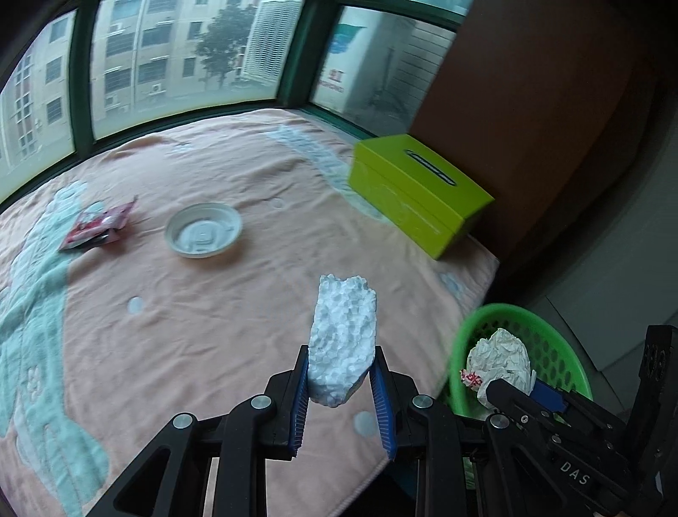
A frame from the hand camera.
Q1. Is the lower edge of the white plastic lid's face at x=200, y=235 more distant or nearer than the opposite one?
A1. Nearer.

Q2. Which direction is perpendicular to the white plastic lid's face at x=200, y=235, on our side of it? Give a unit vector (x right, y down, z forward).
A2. [0.21, -0.69, -0.70]

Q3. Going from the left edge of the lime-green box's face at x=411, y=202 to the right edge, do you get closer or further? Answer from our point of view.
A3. Closer.

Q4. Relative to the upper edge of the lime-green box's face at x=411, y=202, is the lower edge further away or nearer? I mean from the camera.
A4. Further away.

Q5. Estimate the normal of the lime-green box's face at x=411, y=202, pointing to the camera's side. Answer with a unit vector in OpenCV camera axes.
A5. [-0.74, 0.41, -0.53]

